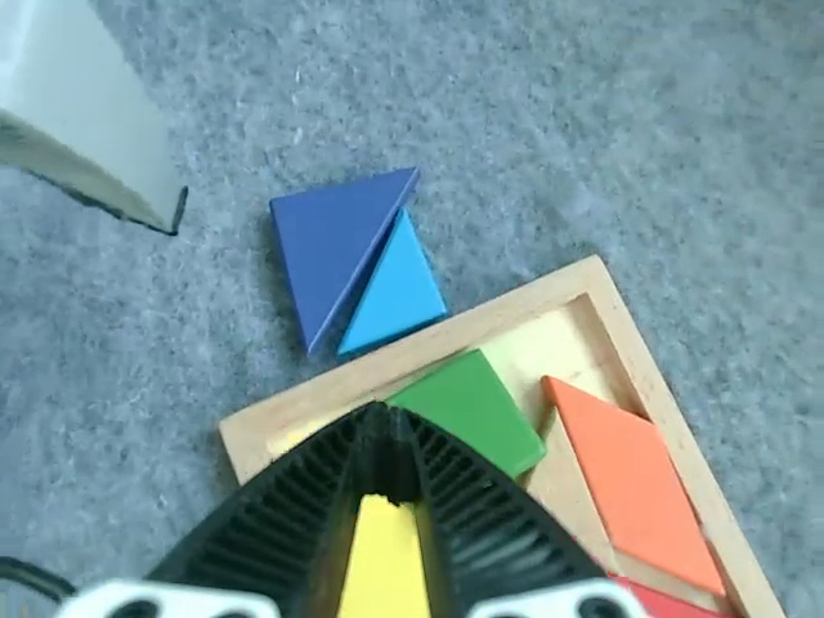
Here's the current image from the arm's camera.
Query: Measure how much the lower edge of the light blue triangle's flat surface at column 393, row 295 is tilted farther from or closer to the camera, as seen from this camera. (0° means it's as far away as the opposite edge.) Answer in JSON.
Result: {"direction": "closer", "degrees": 13}
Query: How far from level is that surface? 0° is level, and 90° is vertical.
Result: 4°
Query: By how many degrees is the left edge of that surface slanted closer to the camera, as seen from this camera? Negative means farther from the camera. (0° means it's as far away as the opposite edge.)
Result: 6
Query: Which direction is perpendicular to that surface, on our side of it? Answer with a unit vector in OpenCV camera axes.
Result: x=0.13, y=-0.20, z=-0.97
